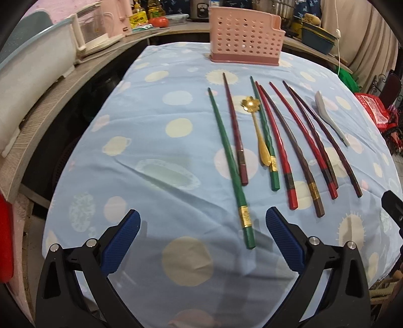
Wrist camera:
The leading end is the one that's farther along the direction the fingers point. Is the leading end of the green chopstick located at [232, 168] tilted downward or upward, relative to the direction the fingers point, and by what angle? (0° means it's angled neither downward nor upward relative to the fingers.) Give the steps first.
Ends: upper [208, 88]; lower [251, 249]
Axis, lower to upper (right, down, forward): x=-0.13, y=-0.84, z=0.54
Fingers: x=-0.01, y=-0.27, z=0.96
Result: upward by 42 deg

